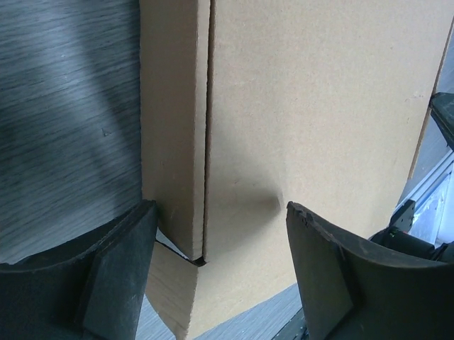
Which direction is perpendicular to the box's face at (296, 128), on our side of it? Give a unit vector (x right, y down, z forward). [0.62, 0.28, -0.74]
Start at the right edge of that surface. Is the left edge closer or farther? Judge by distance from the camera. Closer
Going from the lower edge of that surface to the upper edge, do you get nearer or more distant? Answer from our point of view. Nearer
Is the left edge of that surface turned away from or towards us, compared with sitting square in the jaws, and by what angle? Towards by 37°
